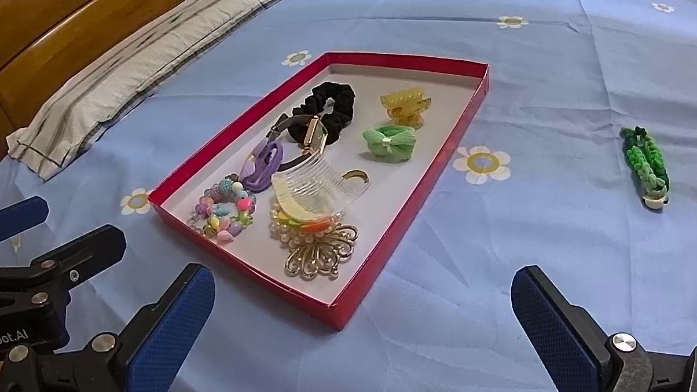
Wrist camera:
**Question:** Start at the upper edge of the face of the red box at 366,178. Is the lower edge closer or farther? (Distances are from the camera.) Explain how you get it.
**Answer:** Normal (right, down, forward): [-0.21, -0.69, -0.69]
Result: Closer

